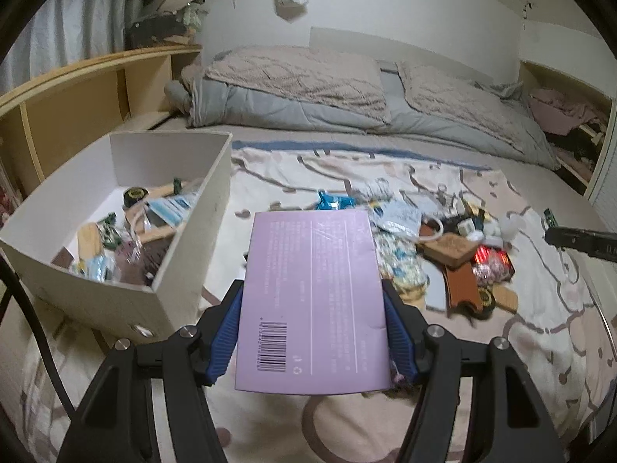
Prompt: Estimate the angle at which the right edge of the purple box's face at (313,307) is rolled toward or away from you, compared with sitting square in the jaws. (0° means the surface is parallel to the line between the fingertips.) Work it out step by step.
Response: Normal (right, down, forward): x=-0.04, y=-0.59, z=-0.80
Line between the fingertips: x=1.00, y=0.01, z=0.01
Result: Toward by 3°

